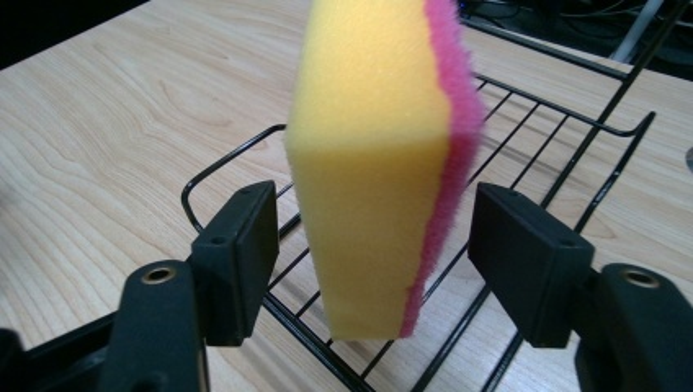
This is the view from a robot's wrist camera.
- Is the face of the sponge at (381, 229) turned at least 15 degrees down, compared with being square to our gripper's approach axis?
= yes
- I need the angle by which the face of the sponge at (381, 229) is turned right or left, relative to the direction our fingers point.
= 7 degrees left
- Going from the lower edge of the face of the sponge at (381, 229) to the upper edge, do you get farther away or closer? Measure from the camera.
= closer
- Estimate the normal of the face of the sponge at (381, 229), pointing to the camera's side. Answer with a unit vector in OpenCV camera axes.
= x=-0.10, y=0.79, z=-0.60
